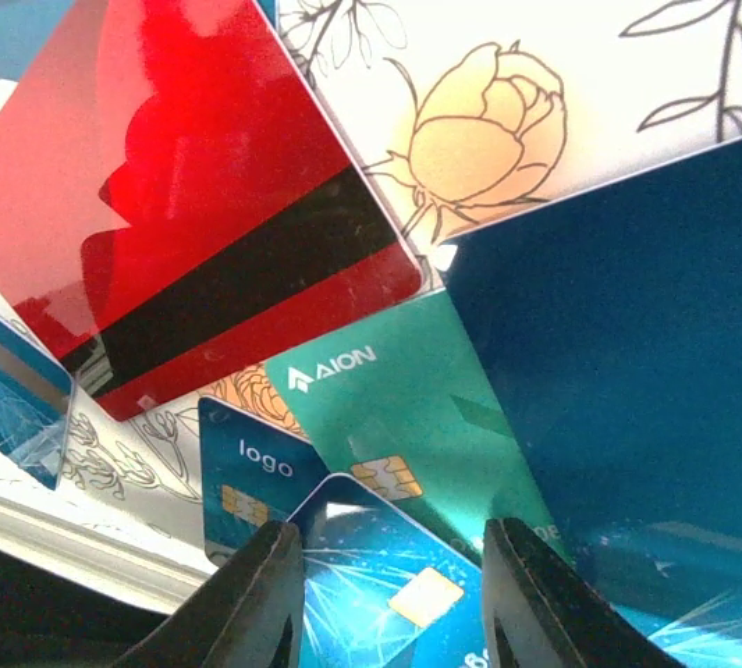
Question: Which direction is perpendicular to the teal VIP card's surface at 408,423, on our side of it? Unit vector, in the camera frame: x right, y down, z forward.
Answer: x=-0.42, y=0.50, z=-0.76

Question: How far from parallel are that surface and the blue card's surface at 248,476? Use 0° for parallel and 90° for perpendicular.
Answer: 1°

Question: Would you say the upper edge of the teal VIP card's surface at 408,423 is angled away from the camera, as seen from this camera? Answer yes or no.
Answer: No

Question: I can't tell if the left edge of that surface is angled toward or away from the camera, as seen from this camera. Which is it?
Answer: Away from the camera

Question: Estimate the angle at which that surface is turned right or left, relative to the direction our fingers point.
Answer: Left by 22°

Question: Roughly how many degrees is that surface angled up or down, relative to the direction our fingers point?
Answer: Down by 7°

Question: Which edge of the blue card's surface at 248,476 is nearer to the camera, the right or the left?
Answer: The right edge

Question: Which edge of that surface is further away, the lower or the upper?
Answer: The lower edge

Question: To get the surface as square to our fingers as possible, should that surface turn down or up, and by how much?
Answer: Turn it up by 7°

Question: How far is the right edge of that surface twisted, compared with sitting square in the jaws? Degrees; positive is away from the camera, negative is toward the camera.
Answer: -23

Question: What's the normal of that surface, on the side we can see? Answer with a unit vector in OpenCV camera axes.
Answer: x=-0.43, y=0.49, z=-0.76

